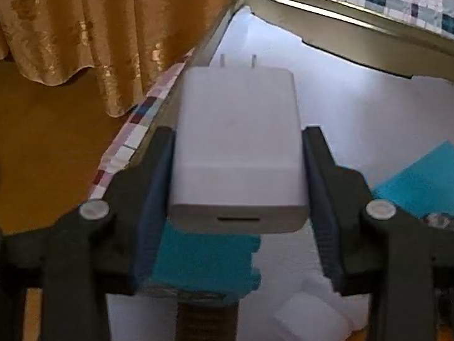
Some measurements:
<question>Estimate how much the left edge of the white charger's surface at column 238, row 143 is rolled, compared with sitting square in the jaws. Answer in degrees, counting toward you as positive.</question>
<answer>-1</answer>
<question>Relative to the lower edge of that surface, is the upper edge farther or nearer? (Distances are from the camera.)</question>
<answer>Farther</answer>
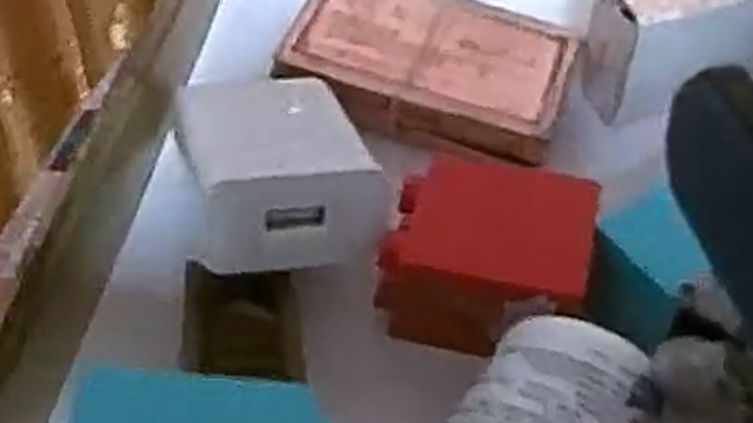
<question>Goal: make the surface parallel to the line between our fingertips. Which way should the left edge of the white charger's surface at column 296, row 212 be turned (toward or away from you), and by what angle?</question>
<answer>Turn it away from me by 9°</answer>
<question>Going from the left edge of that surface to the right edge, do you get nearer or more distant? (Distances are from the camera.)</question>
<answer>More distant</answer>
